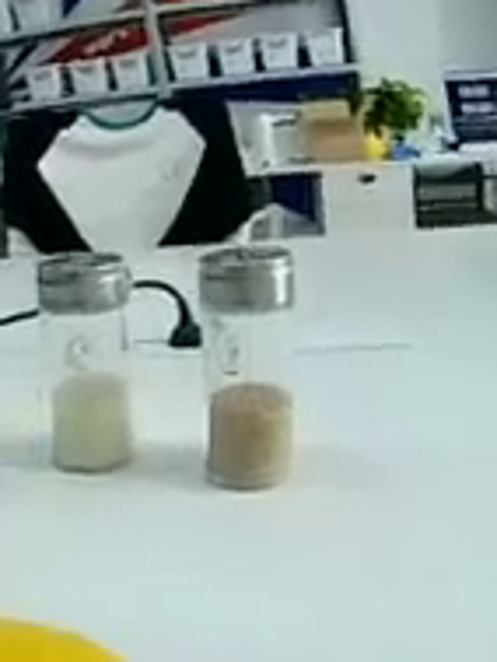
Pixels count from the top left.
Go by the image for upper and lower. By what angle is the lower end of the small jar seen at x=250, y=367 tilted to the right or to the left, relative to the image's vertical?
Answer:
1 degree right.
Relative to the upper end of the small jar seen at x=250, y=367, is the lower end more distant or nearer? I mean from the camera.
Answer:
More distant.
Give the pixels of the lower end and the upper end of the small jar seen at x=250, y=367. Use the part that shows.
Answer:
x=248, y=489 and x=244, y=245
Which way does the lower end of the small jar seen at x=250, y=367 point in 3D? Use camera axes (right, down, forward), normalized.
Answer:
x=0.05, y=0.97, z=0.25
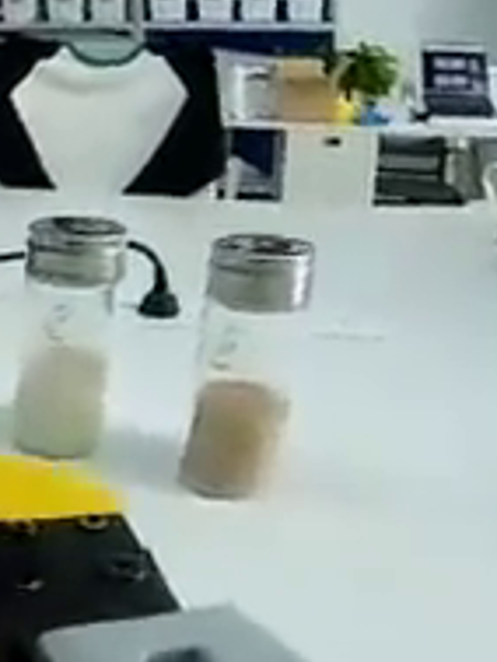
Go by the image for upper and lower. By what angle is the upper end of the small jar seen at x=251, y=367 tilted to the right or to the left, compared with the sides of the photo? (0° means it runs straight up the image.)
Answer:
9 degrees right.
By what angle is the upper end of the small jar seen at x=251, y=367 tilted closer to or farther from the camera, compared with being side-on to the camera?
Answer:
22 degrees closer.
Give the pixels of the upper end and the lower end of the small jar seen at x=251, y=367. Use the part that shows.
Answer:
x=265, y=235 and x=226, y=498
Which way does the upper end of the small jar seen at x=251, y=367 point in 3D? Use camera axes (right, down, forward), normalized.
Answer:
x=0.09, y=-0.95, z=-0.32
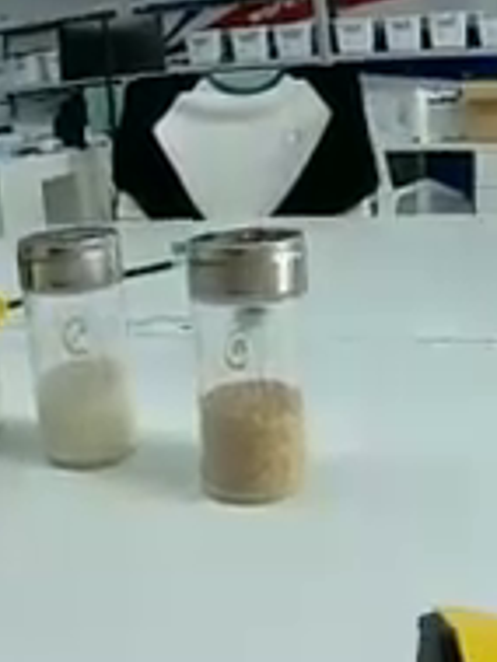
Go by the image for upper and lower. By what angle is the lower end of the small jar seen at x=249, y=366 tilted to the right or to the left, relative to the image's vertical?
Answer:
2 degrees right.
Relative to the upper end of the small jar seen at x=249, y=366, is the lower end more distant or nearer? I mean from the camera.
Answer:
More distant.
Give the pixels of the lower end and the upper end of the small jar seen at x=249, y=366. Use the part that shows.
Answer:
x=254, y=503 and x=242, y=229
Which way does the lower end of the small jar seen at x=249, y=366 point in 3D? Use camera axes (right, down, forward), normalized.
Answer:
x=0.05, y=0.96, z=0.28
